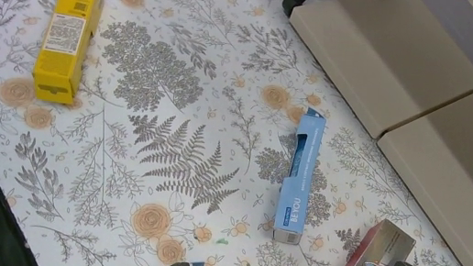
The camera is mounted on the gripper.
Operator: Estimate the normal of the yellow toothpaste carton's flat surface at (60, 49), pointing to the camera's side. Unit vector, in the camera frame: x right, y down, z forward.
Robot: [0.10, -0.55, -0.83]
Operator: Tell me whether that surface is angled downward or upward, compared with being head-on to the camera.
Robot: upward
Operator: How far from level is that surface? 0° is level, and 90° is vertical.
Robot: 1 degree
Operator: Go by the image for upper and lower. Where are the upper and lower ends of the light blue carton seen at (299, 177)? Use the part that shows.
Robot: (316, 110) and (283, 242)
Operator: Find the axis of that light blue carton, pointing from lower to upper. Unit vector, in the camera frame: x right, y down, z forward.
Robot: [0.29, -0.77, 0.57]
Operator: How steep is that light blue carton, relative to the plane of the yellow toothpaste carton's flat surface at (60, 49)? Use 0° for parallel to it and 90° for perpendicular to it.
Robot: 1 degree
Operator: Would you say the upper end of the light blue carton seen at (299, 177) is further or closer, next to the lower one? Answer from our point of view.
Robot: further
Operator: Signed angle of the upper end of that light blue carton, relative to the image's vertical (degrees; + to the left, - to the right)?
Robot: -14
